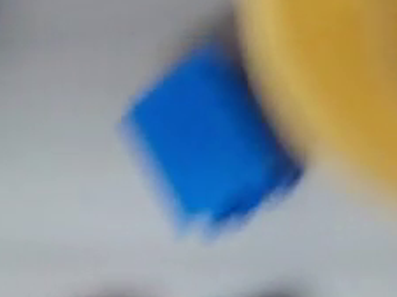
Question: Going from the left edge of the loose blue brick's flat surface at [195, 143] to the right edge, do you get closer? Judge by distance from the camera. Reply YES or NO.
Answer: YES

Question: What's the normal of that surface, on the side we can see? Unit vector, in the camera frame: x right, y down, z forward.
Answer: [-0.43, -0.01, -0.90]

